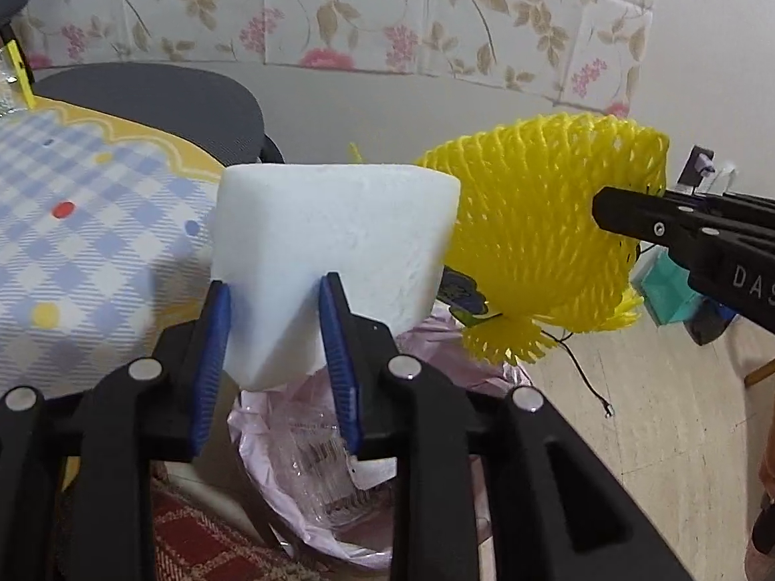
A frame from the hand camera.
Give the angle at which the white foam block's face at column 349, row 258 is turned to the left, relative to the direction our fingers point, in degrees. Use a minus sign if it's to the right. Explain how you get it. Normal (right, down, forward): (0.74, 0.34, -0.58)
Fingers: (-0.26, -0.48, 0.84)
Result: -32
